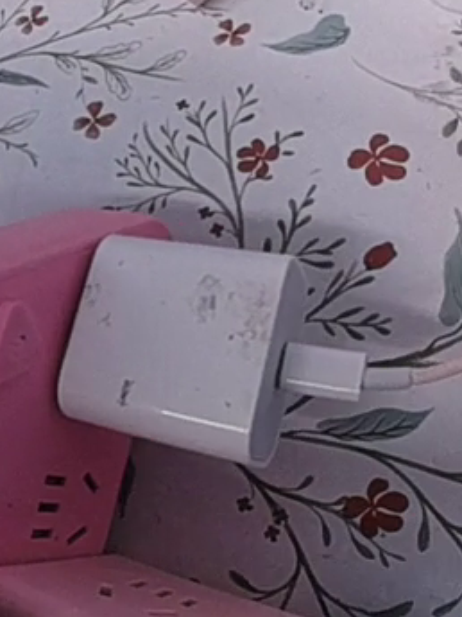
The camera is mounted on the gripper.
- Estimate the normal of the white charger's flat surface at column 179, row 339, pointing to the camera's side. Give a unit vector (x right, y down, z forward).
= [-0.19, -0.27, -0.94]
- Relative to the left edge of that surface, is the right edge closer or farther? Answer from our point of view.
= closer
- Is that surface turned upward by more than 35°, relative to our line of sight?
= no
